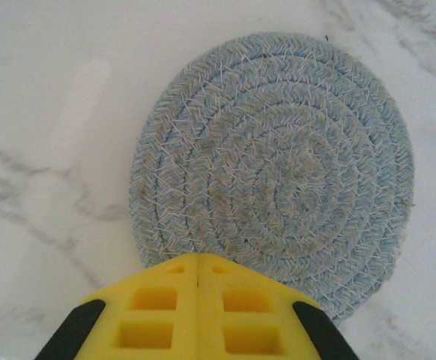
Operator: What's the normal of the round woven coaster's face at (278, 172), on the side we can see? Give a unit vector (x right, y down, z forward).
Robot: (0.23, 0.02, -0.97)
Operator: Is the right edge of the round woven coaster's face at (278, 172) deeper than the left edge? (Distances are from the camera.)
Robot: Yep.
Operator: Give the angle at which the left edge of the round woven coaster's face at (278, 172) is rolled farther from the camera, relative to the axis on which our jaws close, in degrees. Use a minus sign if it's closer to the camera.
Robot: -10
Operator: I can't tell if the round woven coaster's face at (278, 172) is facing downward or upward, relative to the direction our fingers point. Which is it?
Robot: Up.
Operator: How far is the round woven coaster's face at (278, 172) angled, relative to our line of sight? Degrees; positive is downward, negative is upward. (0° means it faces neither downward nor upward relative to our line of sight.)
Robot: 0
